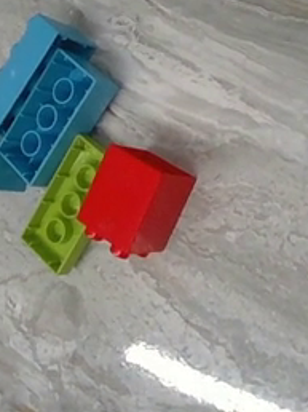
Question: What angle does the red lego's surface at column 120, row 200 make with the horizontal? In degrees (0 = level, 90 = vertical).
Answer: 0°.

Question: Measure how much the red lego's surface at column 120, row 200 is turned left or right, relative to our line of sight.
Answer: 34° left.

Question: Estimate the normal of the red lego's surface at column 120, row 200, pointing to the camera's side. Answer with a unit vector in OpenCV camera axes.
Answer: x=-0.52, y=-0.03, z=-0.86

